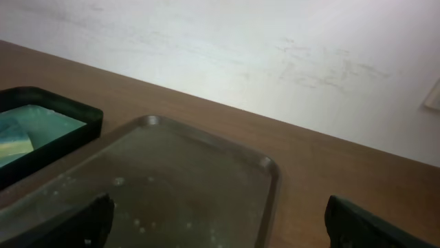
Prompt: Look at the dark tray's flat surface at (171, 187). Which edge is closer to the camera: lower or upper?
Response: the lower edge

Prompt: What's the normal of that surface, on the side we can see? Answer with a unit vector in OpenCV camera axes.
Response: x=0.20, y=-0.86, z=-0.46

